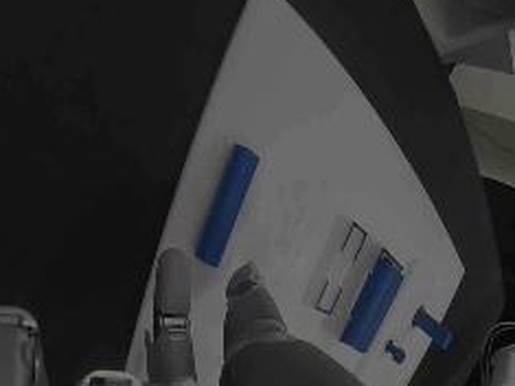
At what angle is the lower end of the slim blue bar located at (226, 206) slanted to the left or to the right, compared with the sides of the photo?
21 degrees to the left.
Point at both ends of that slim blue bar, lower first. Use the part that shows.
(205, 262) and (248, 149)
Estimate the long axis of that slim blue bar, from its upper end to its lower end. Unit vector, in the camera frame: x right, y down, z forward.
x=-0.44, y=0.89, z=-0.11
